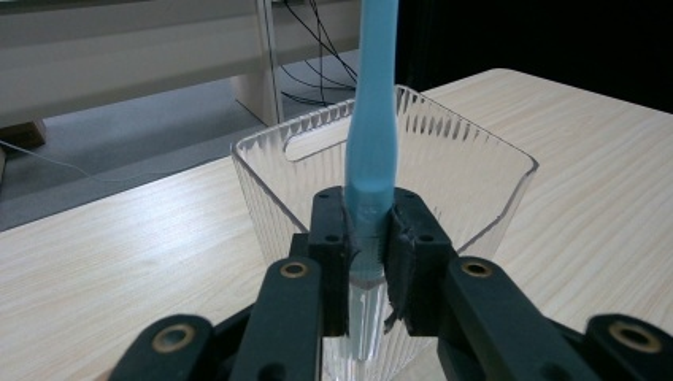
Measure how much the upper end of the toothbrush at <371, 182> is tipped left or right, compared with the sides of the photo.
2 degrees right
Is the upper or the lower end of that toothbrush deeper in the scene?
the lower end
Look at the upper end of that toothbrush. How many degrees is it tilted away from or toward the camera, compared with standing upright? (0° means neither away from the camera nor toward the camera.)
19 degrees away from the camera
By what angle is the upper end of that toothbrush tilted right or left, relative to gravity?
0 degrees
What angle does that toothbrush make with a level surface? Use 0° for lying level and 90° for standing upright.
71 degrees
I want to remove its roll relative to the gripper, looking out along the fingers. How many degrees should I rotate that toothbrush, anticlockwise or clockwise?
0 degrees
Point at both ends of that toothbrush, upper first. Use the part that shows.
<377, 0> and <364, 360>
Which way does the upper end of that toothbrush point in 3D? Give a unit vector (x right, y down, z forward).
[0.00, -0.95, -0.31]
